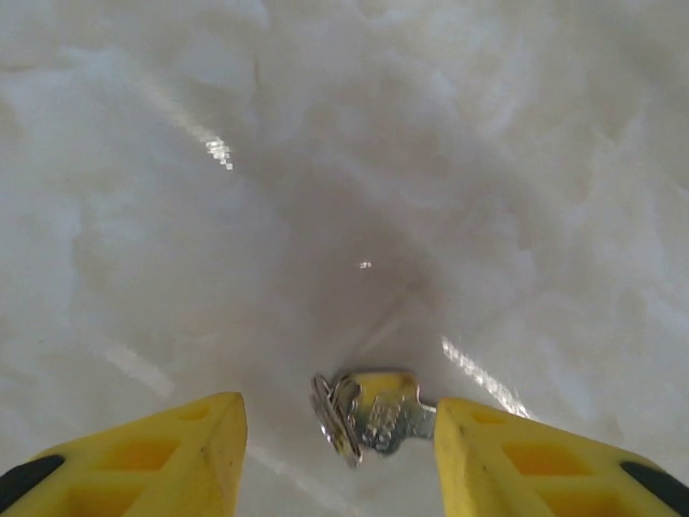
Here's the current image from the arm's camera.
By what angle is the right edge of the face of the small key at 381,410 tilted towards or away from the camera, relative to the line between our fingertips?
away from the camera by 7 degrees

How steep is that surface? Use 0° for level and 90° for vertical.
5 degrees

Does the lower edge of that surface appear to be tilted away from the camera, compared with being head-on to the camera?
yep

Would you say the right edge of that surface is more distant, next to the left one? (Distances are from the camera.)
yep

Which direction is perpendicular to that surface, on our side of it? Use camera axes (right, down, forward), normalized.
x=0.14, y=0.26, z=-0.96

